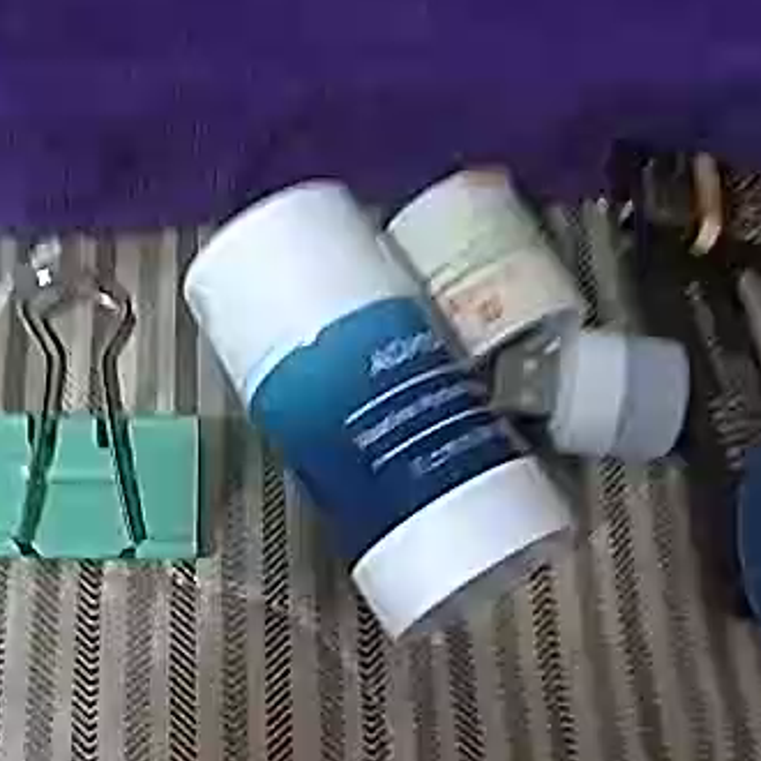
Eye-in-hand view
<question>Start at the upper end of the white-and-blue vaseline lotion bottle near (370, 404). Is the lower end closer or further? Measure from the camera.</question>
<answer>Closer.</answer>
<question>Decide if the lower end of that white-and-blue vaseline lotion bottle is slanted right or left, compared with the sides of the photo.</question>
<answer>Right.</answer>
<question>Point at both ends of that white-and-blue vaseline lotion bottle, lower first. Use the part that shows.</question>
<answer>(487, 602) and (253, 204)</answer>
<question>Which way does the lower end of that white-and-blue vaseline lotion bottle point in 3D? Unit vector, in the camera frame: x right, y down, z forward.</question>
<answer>[0.49, 0.81, -0.32]</answer>
